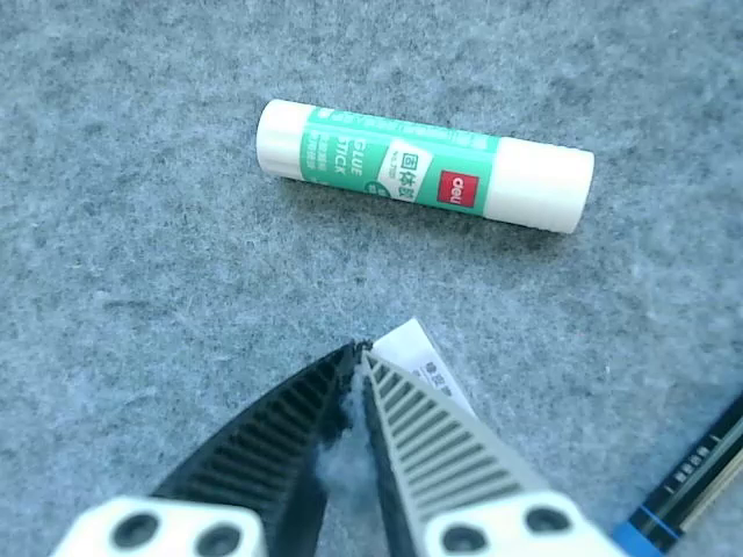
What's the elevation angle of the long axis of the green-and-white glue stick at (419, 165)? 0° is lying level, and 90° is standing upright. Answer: 1°
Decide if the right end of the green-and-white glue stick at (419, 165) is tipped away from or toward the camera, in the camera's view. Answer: toward the camera
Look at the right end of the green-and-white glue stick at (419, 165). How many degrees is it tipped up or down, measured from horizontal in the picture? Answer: down by 12°
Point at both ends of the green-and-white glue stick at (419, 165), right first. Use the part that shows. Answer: (585, 200) and (257, 131)
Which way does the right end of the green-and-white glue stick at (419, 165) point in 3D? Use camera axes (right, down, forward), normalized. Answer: (0.95, 0.25, -0.20)
